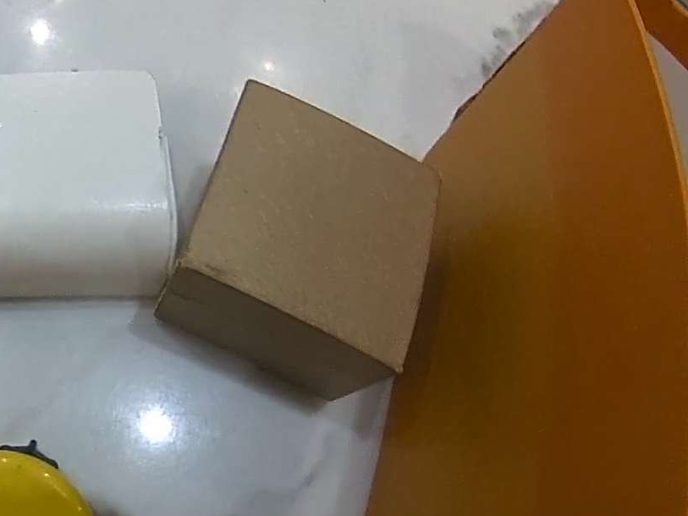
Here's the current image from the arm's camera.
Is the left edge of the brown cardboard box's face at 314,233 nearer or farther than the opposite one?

nearer

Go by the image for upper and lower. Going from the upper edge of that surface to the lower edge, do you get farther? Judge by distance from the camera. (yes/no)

no

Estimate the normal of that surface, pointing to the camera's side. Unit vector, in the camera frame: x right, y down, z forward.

(0.41, -0.34, -0.85)

